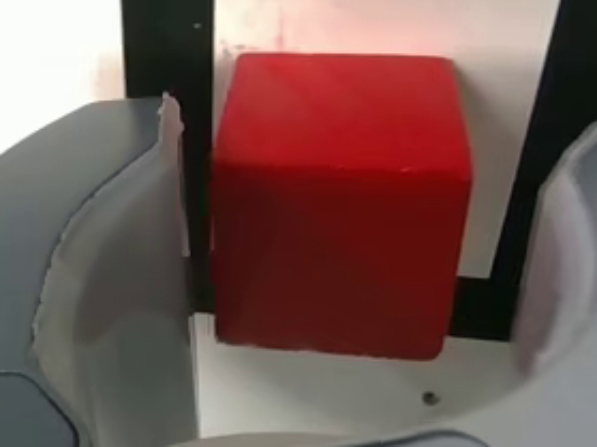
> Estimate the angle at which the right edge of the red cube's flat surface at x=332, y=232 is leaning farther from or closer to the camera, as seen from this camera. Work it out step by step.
Normal (right, down, forward): [-0.09, 0.45, -0.89]
Result: Closer by 4 deg.
